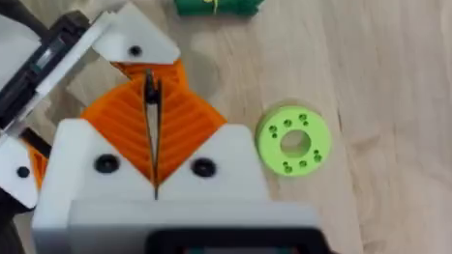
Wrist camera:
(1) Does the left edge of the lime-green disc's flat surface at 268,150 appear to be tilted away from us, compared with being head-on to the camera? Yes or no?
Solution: No
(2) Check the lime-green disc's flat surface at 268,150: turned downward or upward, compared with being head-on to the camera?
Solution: Downward
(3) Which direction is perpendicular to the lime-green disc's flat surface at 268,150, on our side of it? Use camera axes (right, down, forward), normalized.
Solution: [0.21, 0.30, -0.93]
